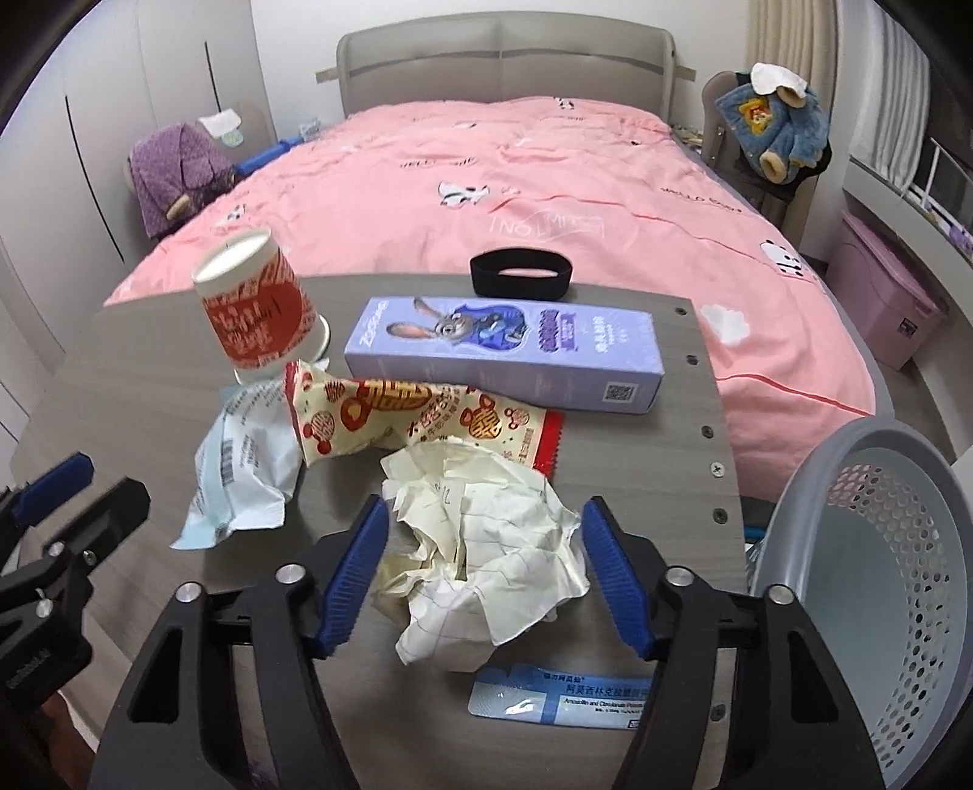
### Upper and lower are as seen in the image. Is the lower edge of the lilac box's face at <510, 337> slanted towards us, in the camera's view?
Yep

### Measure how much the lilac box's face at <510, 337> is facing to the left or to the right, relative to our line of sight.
0 degrees

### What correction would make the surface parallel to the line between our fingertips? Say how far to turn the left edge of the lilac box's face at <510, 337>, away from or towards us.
Turn it 3 degrees towards us

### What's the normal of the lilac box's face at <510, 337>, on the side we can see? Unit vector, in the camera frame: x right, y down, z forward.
(-0.05, -0.60, -0.80)

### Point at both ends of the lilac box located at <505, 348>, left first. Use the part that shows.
<346, 334> and <664, 369>

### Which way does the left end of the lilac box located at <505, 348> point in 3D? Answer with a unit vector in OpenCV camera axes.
(-0.99, -0.12, 0.11)

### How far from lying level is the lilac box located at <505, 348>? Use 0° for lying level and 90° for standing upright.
2 degrees

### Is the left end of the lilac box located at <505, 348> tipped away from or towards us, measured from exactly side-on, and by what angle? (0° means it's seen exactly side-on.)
5 degrees away from us

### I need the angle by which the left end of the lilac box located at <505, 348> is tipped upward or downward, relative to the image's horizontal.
6 degrees upward

